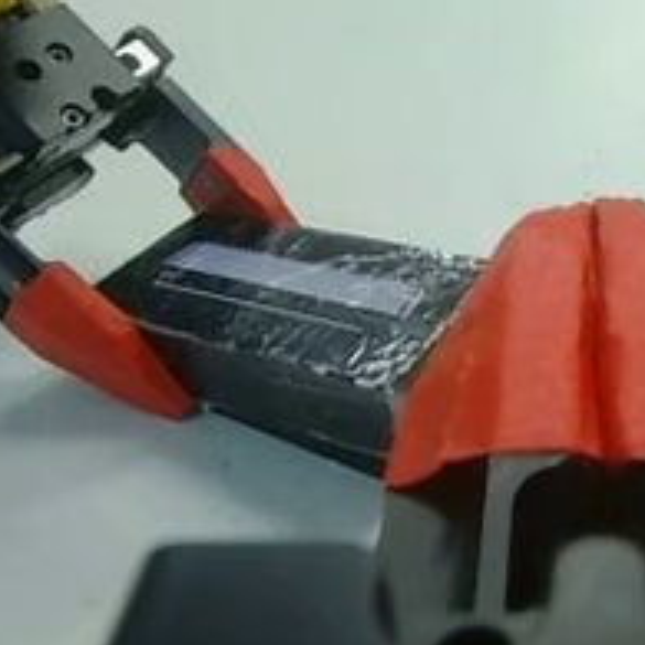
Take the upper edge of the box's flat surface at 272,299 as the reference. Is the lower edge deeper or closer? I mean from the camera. Closer.
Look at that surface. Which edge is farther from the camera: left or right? Left.
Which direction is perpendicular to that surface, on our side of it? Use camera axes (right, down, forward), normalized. (-0.36, -0.69, -0.62)
